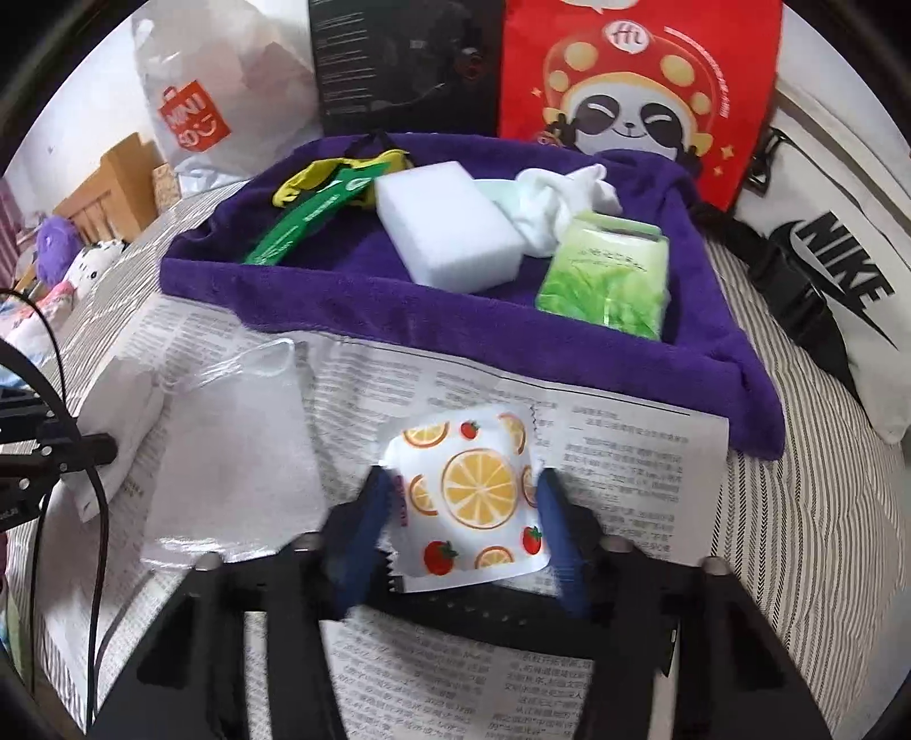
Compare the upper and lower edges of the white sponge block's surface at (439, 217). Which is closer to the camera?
Lower.

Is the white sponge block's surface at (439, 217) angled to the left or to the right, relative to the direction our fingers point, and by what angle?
1° left.

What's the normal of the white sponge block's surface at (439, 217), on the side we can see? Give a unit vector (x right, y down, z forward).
x=-0.03, y=-0.41, z=-0.91

